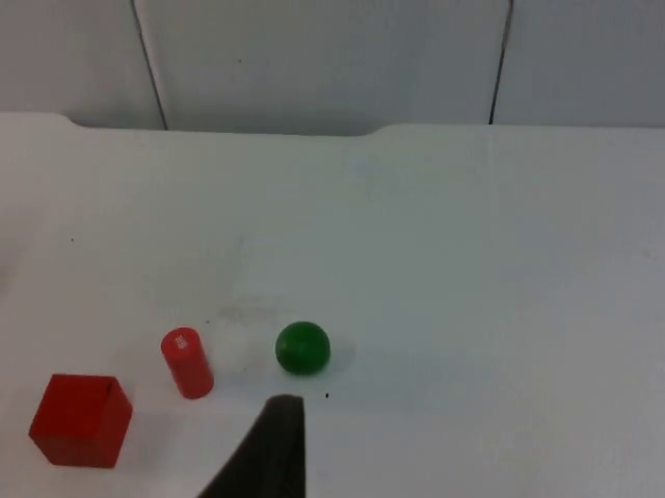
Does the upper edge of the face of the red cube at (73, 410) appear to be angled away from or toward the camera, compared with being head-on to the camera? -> Away from the camera
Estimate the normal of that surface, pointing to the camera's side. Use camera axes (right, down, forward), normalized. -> (0.01, -0.69, -0.73)
